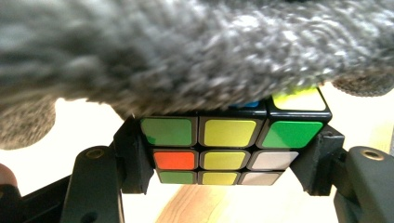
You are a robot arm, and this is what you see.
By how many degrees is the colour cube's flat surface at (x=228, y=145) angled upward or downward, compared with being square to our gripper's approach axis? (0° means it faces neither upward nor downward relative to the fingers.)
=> 28° down.
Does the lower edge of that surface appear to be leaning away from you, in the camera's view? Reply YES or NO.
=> YES
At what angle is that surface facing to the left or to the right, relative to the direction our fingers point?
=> 1° left.
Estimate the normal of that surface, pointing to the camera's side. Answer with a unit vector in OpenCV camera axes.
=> [-0.01, 0.72, -0.70]
